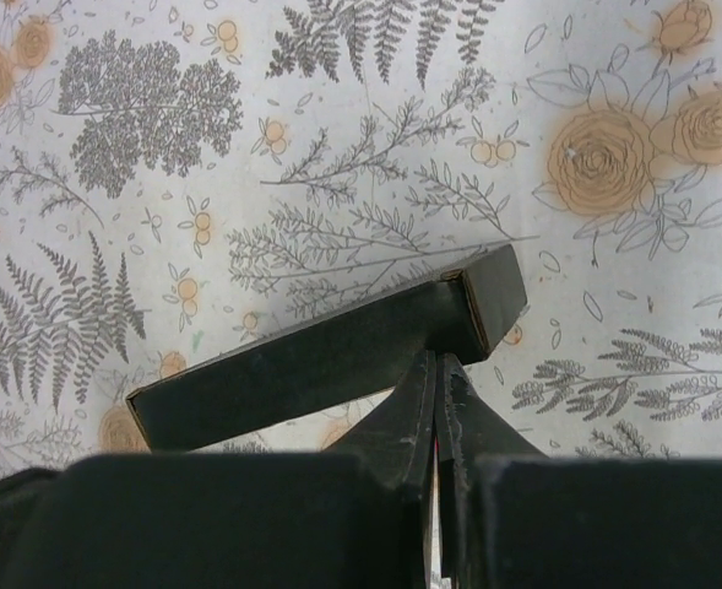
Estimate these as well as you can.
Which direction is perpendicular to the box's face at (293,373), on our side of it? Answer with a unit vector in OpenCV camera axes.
[-0.40, 0.16, -0.90]
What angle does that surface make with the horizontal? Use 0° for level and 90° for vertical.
8 deg
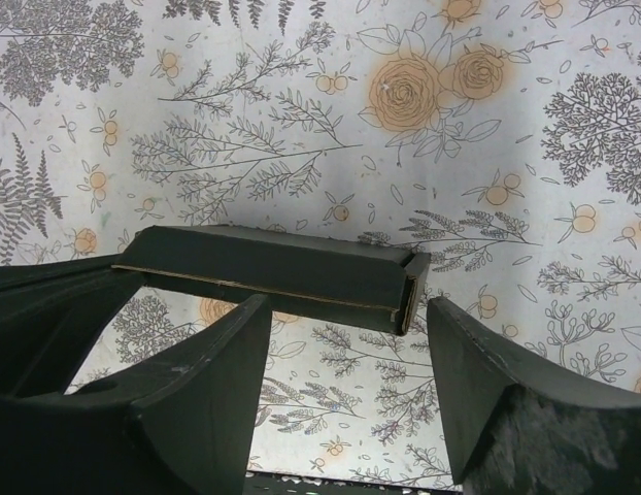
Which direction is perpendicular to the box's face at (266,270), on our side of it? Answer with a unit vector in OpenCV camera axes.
[-0.14, -0.60, -0.79]
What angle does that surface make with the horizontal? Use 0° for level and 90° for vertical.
41 deg
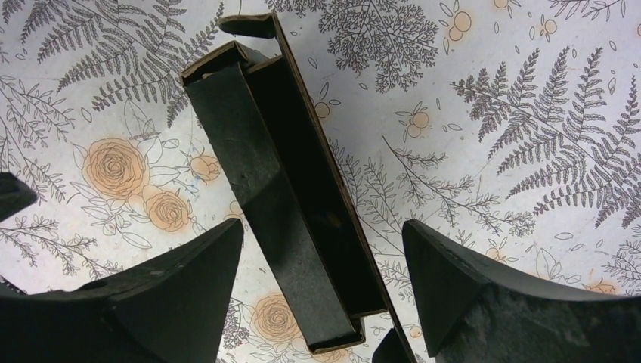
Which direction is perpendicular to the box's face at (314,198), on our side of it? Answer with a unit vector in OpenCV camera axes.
[0.02, 0.21, -0.98]
